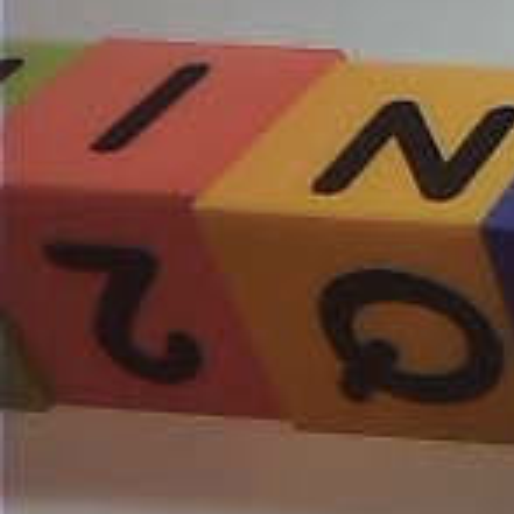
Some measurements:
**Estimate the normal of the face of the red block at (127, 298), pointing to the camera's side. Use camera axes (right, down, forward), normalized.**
x=-0.48, y=0.59, z=-0.65

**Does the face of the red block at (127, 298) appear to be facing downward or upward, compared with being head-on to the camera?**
Down.

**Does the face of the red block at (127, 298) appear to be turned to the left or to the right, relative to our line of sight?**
Left.

